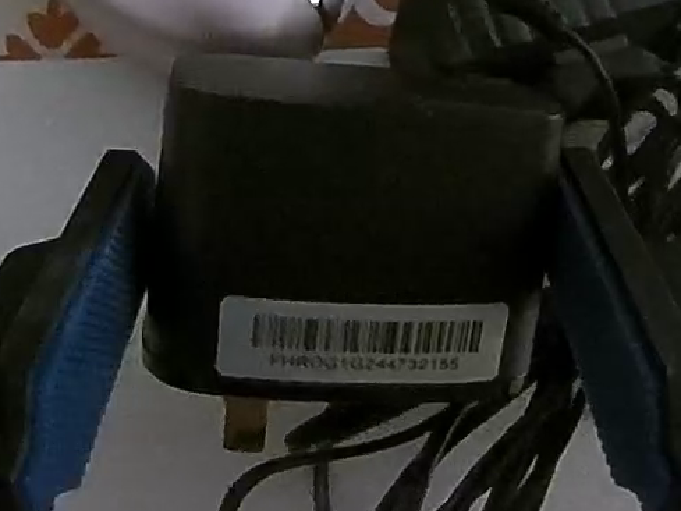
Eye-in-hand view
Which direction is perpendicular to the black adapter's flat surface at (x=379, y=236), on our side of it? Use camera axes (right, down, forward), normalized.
[0.10, 0.14, -0.99]
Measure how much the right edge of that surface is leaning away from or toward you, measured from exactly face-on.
9 degrees away
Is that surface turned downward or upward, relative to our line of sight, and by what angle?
7 degrees down
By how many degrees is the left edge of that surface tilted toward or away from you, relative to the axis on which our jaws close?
5 degrees toward
